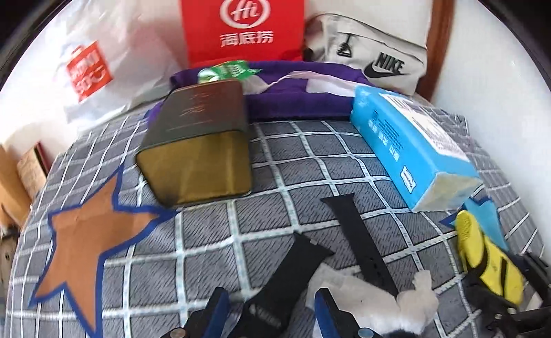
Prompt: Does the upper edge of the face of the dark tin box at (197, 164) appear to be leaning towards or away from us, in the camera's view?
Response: towards us

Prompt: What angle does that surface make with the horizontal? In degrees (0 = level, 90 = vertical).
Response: 89°

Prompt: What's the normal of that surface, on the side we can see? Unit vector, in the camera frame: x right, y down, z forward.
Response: [0.16, 0.67, -0.73]

